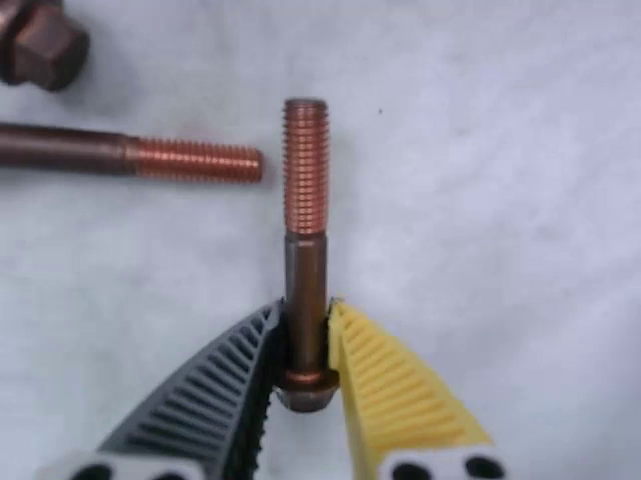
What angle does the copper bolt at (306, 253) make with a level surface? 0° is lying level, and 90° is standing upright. 2°.
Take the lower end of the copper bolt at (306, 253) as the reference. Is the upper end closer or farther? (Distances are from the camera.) Closer.
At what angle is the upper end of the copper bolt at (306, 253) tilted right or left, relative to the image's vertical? Left by 1°.
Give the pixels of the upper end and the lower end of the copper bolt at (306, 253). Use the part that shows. (305, 99) and (307, 411)
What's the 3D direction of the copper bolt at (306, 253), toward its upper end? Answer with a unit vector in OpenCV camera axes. (0.00, -0.93, -0.36)
